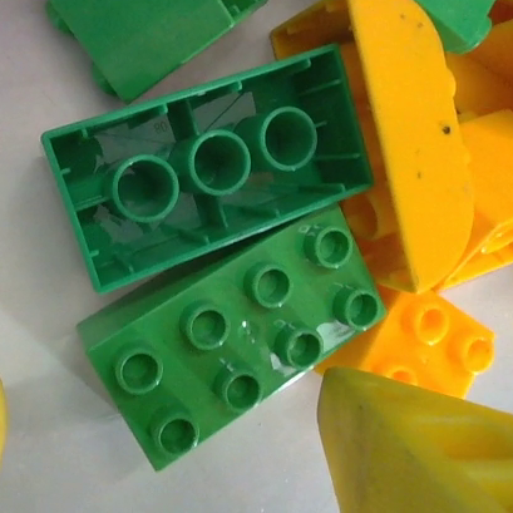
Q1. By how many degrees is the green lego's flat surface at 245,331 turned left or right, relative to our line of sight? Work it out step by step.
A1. Normal (right, down, forward): x=0.42, y=0.13, z=-0.90
Result: Right by 24 degrees

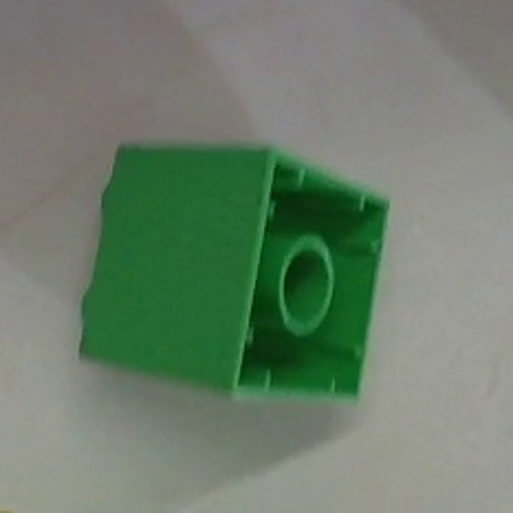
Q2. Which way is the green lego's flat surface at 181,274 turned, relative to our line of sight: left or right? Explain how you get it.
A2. Normal (right, down, forward): x=-0.62, y=-0.15, z=-0.77
Result: Left

